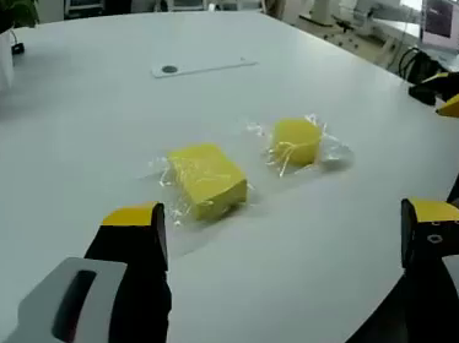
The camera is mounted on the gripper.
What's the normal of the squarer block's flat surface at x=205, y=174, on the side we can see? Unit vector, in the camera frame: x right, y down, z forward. [0.08, -0.68, -0.73]
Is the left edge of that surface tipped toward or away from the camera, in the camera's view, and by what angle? 2° toward the camera.
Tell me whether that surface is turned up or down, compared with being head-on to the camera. Up.
